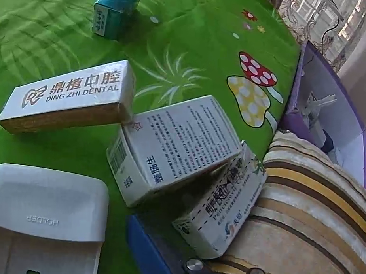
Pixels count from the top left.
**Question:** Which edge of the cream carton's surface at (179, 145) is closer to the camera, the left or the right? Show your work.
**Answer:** Normal (right, down, forward): [0.45, -0.45, -0.77]
Result: The left edge

